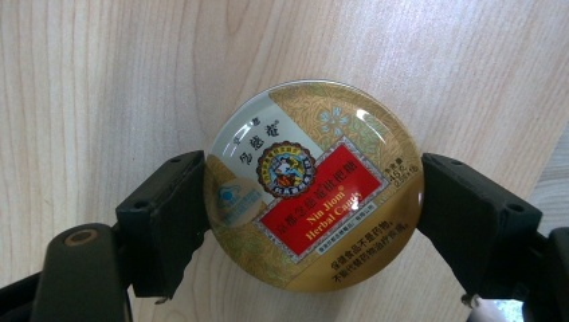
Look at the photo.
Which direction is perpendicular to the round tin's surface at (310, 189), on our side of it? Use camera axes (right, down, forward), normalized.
(-0.03, 0.21, -0.98)
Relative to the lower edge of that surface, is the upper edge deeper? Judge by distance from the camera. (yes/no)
No
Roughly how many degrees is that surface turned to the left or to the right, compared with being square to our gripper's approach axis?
2 degrees left
